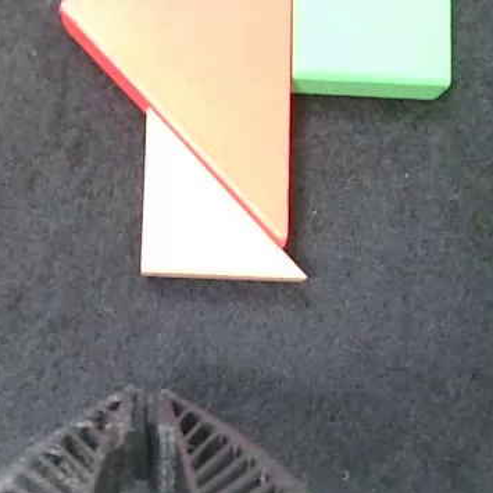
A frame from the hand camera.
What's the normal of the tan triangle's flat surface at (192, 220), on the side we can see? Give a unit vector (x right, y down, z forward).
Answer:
(0.14, -0.19, -0.97)
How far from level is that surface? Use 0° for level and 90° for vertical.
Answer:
1°.
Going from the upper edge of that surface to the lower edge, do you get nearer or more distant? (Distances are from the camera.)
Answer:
Nearer.
